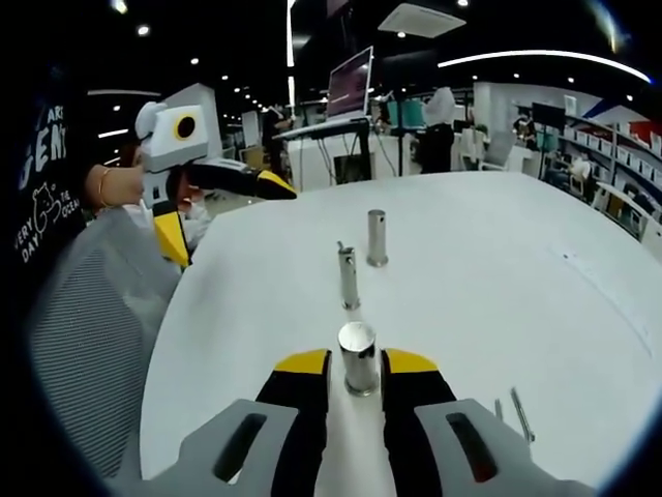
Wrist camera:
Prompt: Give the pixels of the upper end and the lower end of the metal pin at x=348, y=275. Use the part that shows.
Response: x=346, y=241 and x=351, y=310

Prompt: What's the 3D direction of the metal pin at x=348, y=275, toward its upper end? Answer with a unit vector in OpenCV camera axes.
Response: x=-0.10, y=-0.85, z=-0.52

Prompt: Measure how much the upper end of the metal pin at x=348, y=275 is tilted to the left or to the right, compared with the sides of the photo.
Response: 4° left

